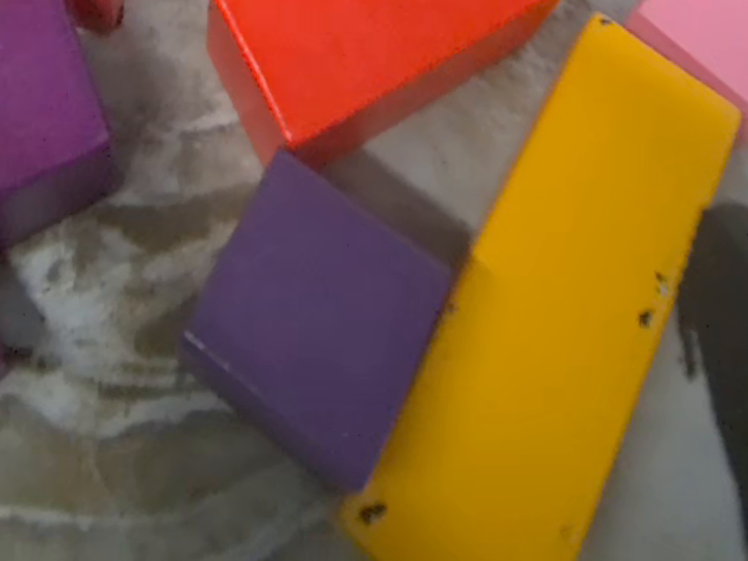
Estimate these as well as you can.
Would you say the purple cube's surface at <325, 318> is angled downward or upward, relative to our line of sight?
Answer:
Up.
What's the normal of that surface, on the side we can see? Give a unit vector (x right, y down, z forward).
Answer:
[0.15, -0.17, -0.97]
